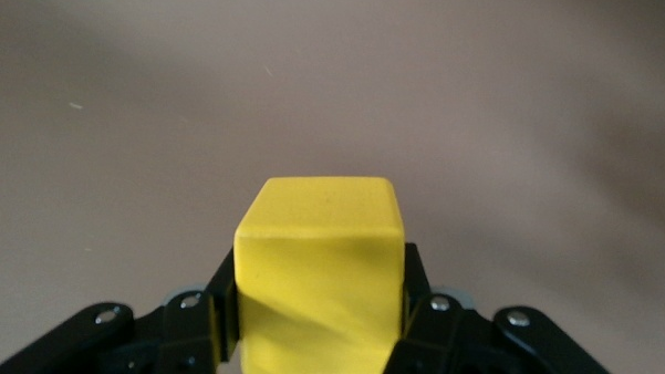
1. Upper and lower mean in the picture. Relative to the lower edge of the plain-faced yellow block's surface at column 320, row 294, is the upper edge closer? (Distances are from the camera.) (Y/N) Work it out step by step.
Normal (right, down, forward): [-0.13, 0.26, -0.96]
Result: Y
